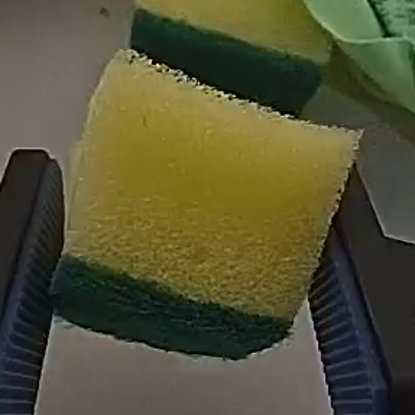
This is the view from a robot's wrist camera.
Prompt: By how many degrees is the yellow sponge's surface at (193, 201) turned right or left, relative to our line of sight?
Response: 12 deg right

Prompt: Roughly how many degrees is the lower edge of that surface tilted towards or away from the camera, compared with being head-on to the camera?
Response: 6 deg towards

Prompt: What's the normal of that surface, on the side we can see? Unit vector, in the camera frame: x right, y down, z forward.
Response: x=0.23, y=-0.10, z=-0.97

